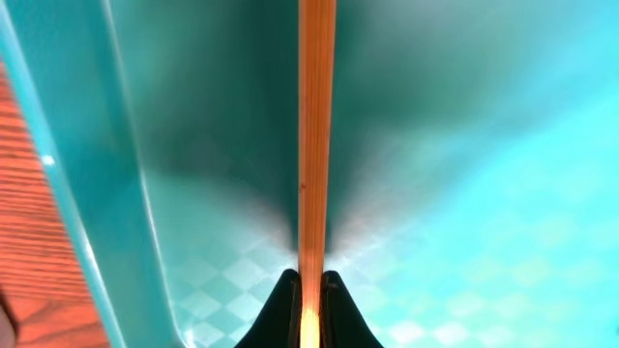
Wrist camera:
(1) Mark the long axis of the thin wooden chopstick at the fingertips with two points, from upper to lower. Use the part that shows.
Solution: (319,0) and (308,347)
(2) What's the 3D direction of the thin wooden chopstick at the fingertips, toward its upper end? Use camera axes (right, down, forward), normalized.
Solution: [0.02, -0.92, -0.40]
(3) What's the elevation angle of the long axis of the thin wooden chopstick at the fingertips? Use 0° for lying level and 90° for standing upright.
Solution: 4 degrees
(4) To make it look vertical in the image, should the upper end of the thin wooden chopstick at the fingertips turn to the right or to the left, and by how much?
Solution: Turn it to the left by 2 degrees
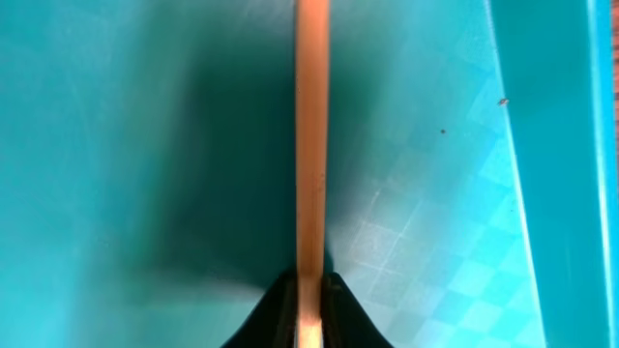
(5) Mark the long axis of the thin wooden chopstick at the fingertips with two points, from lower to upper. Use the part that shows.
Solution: (308,347) and (313,0)
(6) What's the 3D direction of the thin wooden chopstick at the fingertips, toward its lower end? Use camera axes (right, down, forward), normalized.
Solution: [-0.01, 0.97, 0.26]
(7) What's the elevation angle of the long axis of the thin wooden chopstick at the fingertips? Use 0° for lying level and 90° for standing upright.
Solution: 3 degrees
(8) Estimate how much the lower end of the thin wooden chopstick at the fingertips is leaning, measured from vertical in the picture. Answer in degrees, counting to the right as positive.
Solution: -1
